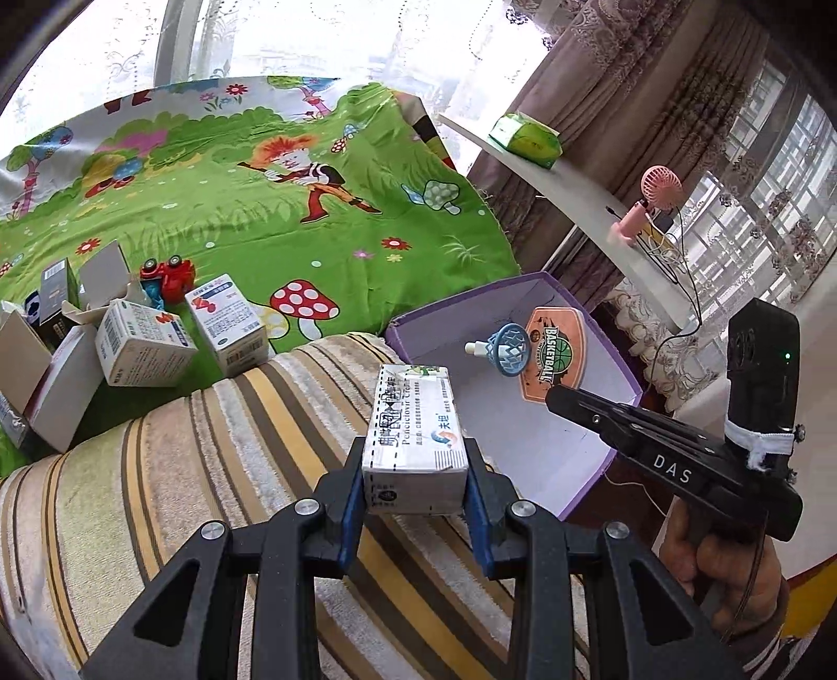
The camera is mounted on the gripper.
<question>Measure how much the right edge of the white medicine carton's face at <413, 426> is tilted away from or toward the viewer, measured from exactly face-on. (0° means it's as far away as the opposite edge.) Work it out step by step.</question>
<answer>Normal (right, down, forward): [0.02, -0.94, -0.34]
Result: Away from the viewer by 2 degrees</answer>
